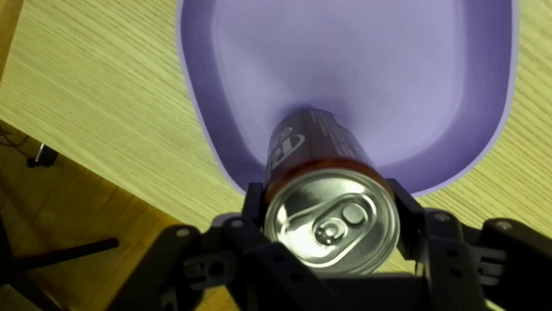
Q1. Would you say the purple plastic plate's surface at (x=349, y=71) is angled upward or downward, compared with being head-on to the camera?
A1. downward

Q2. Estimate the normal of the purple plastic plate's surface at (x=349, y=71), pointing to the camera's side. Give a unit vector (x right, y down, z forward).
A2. [-0.04, 0.41, -0.91]

